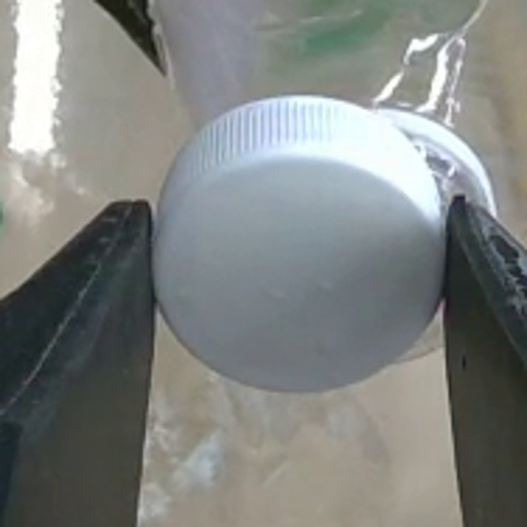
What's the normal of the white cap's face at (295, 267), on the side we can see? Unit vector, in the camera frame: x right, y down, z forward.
[-0.02, 0.52, -0.85]
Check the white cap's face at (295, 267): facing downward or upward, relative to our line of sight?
Downward
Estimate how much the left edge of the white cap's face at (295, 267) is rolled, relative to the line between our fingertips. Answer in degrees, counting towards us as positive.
1
